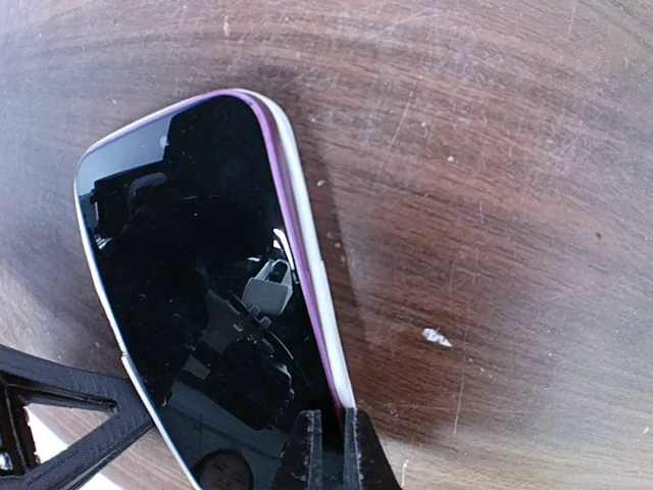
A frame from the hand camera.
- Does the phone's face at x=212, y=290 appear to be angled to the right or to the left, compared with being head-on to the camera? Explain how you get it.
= Normal (right, down, forward): [-0.22, 0.23, -0.95]
Result: Left.
